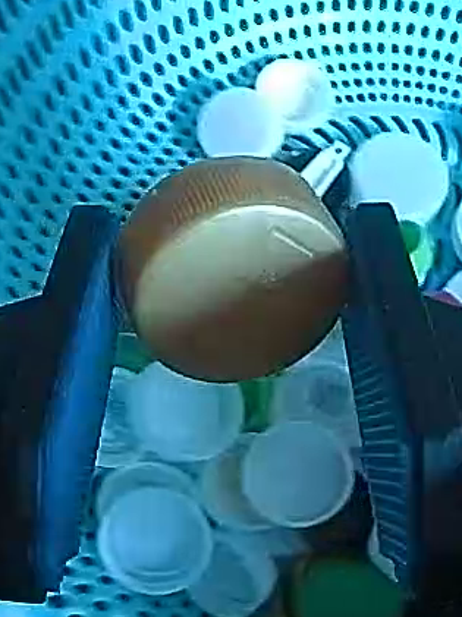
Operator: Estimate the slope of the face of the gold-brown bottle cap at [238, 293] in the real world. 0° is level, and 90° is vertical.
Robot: 55 degrees
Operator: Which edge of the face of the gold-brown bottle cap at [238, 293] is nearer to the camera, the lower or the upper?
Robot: the upper edge
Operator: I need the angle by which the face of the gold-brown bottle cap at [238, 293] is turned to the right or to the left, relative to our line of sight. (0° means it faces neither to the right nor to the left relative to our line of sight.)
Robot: to the right by 10 degrees
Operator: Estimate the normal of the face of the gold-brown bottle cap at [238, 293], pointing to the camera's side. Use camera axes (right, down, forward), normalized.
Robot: (0.14, 0.54, -0.83)
